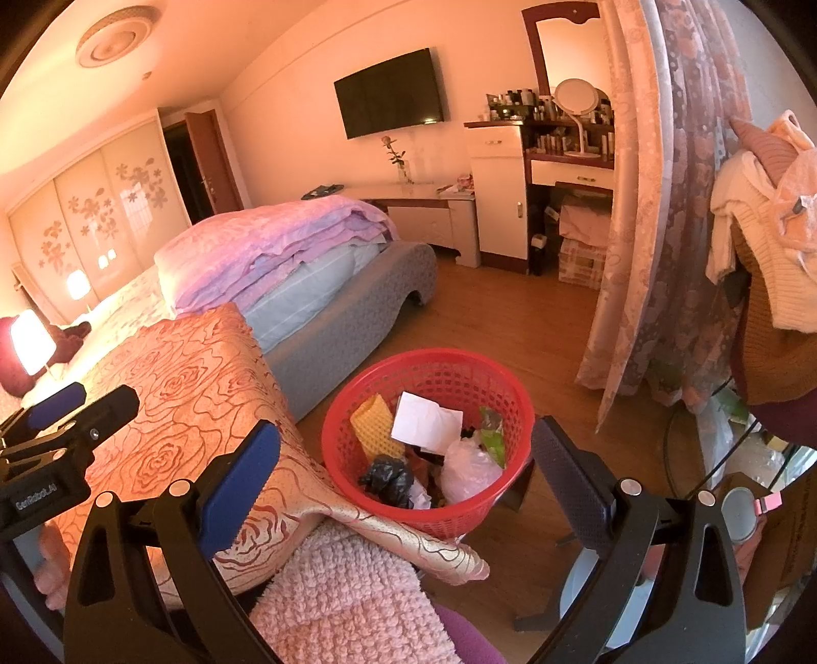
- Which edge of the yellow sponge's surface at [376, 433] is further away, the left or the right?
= Right
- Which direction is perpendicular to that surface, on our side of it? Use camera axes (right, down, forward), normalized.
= (0.57, -0.11, -0.81)
